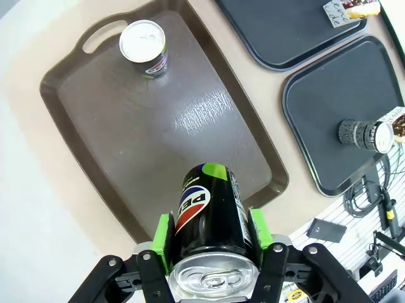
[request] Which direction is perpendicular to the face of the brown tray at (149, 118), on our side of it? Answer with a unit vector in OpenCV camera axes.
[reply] x=0.11, y=0.17, z=-0.98
